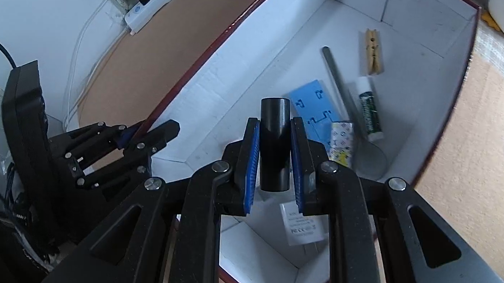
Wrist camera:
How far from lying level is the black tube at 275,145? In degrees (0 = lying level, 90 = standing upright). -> 13 deg
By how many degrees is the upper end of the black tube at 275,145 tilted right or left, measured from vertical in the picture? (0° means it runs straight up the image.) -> Right by 2 deg
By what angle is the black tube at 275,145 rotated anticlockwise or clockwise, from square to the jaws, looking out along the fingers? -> Clockwise by 2 deg
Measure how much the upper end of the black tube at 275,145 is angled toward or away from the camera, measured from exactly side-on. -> Toward the camera by 7 deg
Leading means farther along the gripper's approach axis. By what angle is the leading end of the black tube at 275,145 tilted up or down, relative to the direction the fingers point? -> Up by 62 deg
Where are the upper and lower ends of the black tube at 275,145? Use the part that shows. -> 277,97 and 274,192
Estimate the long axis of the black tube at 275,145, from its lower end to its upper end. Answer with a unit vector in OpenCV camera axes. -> (0.03, -0.99, -0.11)
